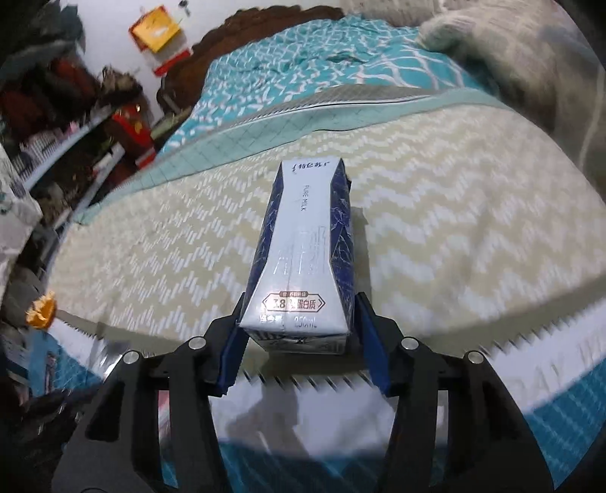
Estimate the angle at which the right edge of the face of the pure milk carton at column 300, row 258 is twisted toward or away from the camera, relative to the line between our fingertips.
9° toward
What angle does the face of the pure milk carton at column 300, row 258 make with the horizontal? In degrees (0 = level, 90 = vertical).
9°
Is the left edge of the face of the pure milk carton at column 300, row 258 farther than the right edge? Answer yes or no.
Yes
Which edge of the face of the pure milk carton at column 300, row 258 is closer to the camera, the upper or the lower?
Lower
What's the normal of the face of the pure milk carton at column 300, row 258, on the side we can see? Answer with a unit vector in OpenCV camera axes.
x=-0.16, y=-0.59, z=-0.79
